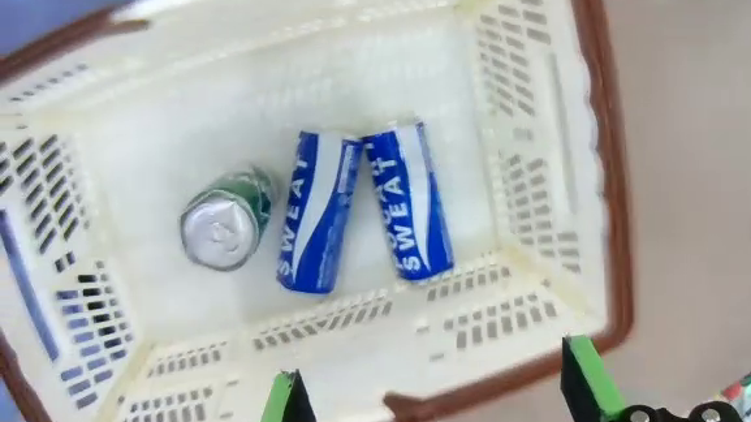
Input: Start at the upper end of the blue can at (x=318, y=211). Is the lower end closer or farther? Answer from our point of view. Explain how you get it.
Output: Ends: lower (x=306, y=291); upper (x=331, y=132)
Axis, upper to lower (right, down, forward): (-0.17, 0.98, 0.14)
Result: farther
